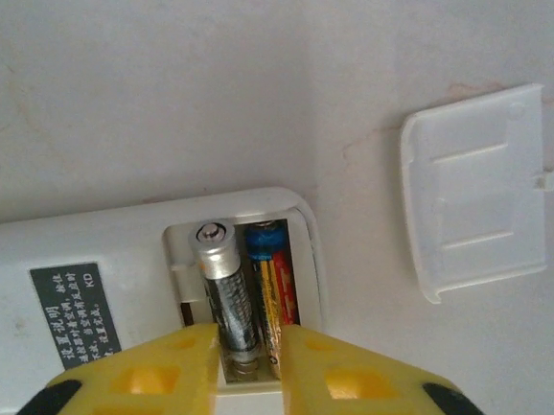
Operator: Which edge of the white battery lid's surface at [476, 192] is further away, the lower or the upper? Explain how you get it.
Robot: Normal (right, down, forward): x=0.03, y=0.31, z=-0.95
Result: The lower edge.
